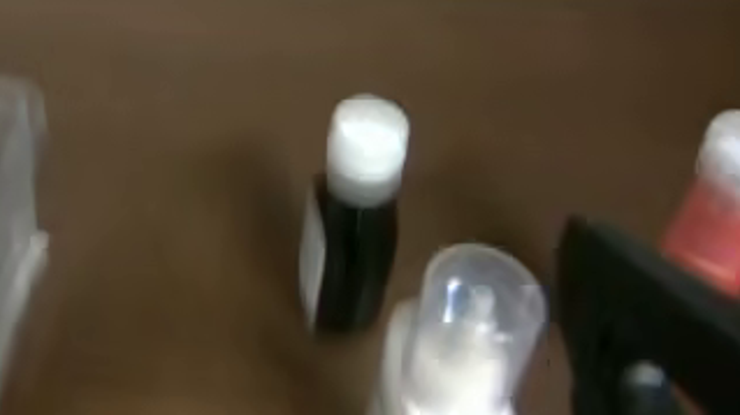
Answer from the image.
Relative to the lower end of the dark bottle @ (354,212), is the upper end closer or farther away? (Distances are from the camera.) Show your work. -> Ends: upper (373,96); lower (333,335)
Axis, lower to upper (right, down, forward): (0.16, -0.75, -0.64)
Result: closer
